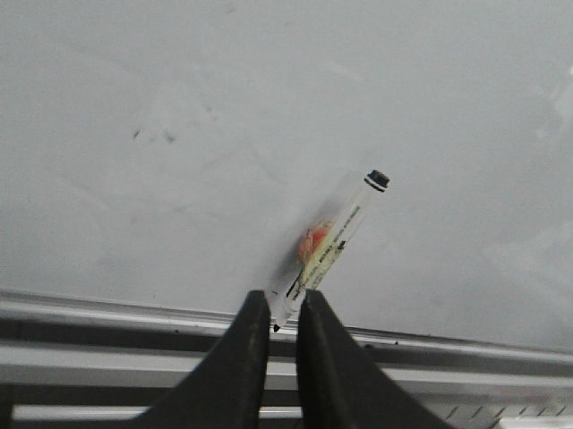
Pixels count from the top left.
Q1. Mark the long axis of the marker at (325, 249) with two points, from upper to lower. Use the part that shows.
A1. (378, 171) and (271, 328)

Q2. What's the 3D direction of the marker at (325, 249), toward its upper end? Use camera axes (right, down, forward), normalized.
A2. x=0.51, y=-0.80, z=-0.30

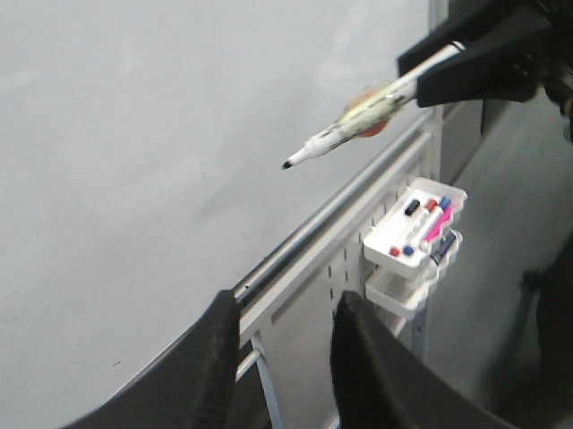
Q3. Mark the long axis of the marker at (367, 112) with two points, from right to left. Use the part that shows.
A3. (462, 45) and (284, 170)

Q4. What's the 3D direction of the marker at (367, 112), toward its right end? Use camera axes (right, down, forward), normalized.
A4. x=0.81, y=-0.55, z=-0.22

